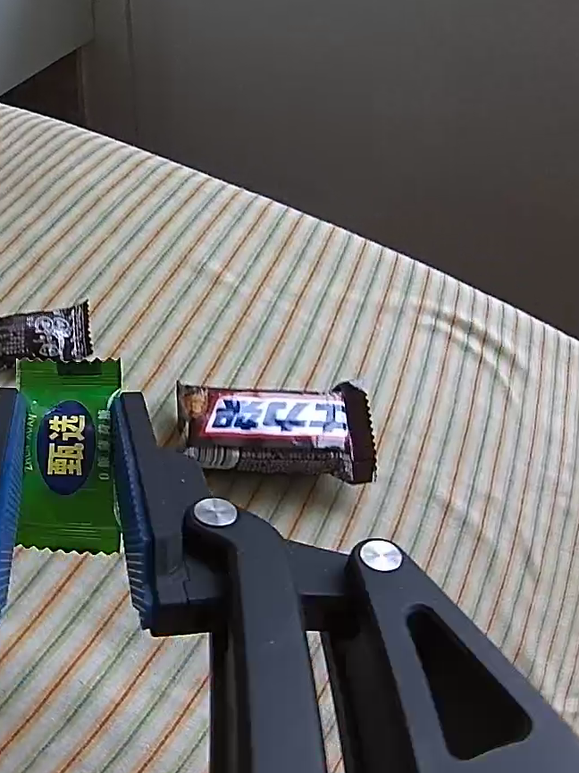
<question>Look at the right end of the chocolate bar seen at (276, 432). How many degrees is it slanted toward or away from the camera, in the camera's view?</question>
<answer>away by 19°</answer>
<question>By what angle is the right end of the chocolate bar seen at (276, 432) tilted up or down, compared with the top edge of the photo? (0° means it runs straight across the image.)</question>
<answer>down by 3°</answer>
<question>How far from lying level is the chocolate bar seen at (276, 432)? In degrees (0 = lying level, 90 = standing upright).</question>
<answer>3°</answer>
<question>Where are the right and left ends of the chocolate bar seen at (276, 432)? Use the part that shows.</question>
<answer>(380, 435) and (171, 425)</answer>
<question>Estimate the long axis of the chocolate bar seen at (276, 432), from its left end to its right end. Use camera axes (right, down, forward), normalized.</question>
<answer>x=0.94, y=0.08, z=0.33</answer>
